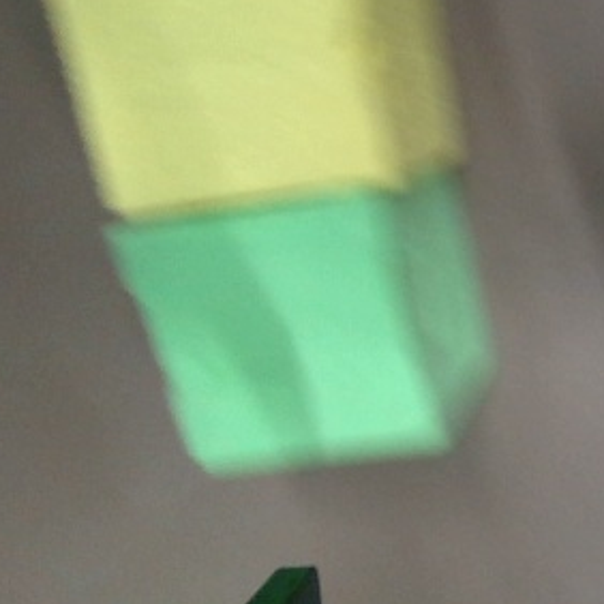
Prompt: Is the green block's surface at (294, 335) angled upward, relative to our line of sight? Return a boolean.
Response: False

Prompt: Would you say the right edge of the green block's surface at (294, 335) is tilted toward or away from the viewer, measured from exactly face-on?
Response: Toward

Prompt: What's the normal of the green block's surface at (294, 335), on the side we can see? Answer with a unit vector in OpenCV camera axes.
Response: [-0.39, 0.27, -0.88]

